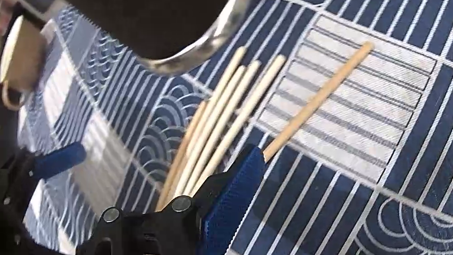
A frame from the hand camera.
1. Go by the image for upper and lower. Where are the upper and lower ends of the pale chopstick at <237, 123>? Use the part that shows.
<283, 56> and <196, 193>
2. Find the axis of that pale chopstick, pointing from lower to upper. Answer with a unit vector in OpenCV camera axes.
(0.55, -0.82, -0.15)
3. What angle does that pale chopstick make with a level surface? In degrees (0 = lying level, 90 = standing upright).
1 degree
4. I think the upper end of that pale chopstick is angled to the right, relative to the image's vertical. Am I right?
yep
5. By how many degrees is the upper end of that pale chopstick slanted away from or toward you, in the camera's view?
7 degrees toward me
